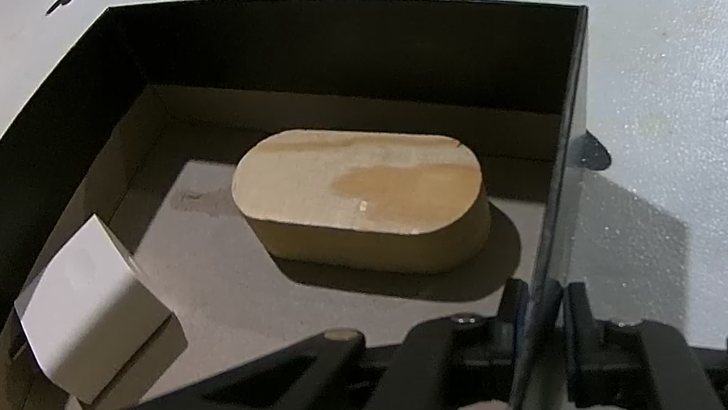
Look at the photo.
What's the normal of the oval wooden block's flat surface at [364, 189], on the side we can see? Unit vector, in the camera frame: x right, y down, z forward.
[-0.28, -0.56, -0.78]
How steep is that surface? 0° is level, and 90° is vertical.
2 degrees.
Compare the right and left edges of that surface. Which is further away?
Left.
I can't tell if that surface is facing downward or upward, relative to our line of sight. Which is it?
Up.
